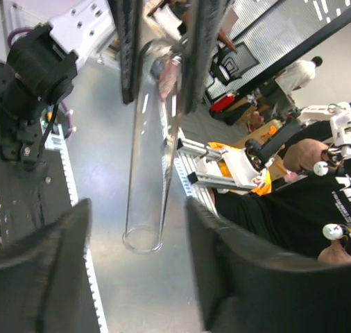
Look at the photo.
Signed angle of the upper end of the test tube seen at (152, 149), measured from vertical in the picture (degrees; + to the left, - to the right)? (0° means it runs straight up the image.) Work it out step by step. Ends: upper (163, 39); lower (141, 253)
Result: -6
